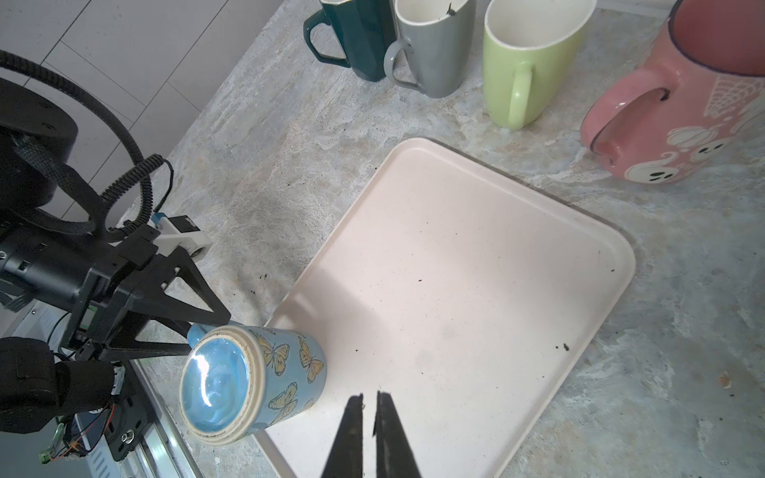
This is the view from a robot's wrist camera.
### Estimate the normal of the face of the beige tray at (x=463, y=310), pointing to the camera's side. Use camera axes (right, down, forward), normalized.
[-0.27, -0.34, -0.90]

